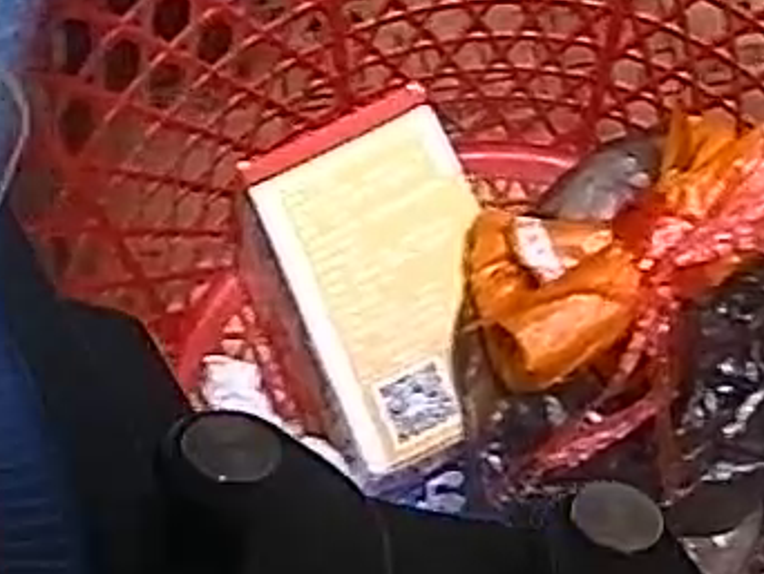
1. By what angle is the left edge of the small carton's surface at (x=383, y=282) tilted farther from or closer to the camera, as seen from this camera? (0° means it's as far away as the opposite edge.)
4 deg closer.
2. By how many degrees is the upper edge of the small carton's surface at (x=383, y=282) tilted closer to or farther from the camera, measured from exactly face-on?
20 deg farther.
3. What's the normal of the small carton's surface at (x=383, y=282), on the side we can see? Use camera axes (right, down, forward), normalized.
(0.06, -0.34, -0.94)
